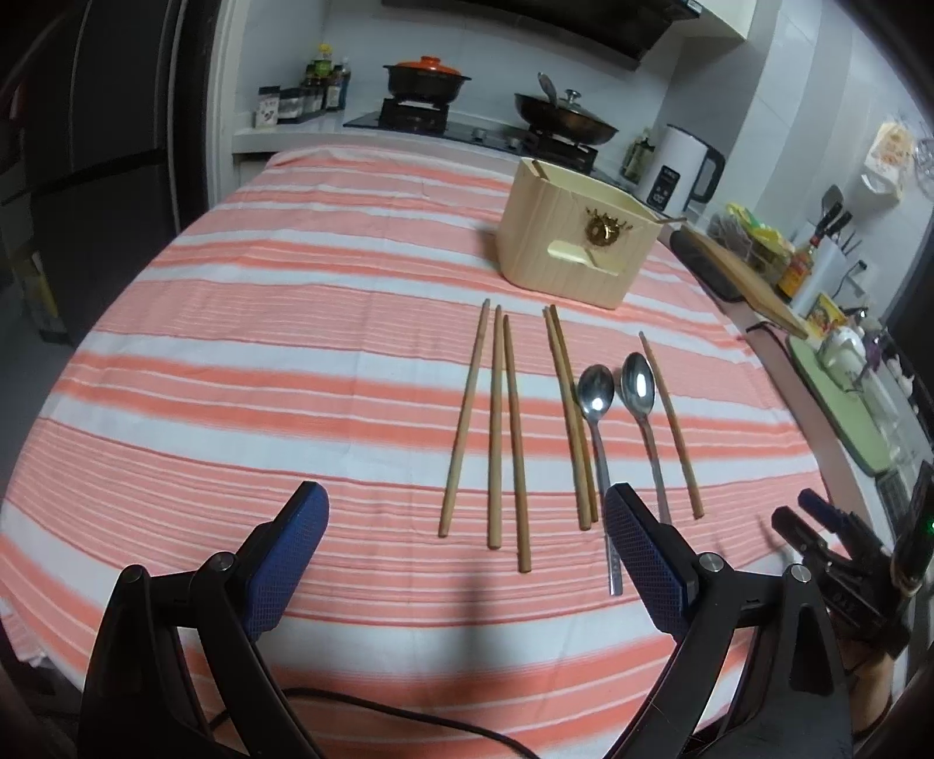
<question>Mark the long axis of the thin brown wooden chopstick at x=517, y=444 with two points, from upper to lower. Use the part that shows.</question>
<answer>x=505, y=315 and x=524, y=573</answer>
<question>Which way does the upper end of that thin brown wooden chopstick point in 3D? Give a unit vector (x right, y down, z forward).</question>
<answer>(0.02, -0.71, 0.70)</answer>
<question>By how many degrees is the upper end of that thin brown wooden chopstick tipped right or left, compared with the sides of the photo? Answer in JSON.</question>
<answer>{"direction": "left", "degrees": 4}</answer>
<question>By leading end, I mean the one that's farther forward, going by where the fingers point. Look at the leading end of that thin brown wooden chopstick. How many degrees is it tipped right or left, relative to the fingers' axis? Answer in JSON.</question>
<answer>{"direction": "right", "degrees": 2}</answer>
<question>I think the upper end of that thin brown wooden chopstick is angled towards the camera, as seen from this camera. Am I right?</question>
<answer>No.</answer>
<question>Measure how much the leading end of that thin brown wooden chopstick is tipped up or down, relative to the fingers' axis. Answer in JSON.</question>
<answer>{"direction": "up", "degrees": 31}</answer>
